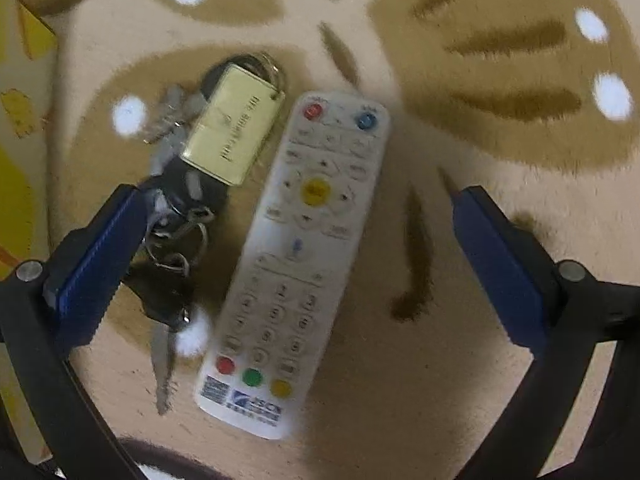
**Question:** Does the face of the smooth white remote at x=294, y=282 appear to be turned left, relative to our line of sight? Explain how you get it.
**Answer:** Normal (right, down, forward): x=-0.16, y=-0.11, z=-0.98
Result: yes

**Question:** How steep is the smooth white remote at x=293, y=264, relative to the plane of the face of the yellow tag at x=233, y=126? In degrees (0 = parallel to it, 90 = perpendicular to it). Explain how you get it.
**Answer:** Ends: lower x=231, y=427; upper x=348, y=94
Axis, upper to lower (right, down, forward): x=-0.30, y=0.95, z=-0.06
Other normal: x=0.26, y=0.21, z=-0.94
Result: 10 deg

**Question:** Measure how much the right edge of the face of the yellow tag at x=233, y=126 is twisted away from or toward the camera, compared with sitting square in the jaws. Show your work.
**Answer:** Normal (right, down, forward): x=0.26, y=0.21, z=-0.94
Line between the fingertips: x=1.00, y=-0.01, z=0.05
Result: away from the camera by 12 deg

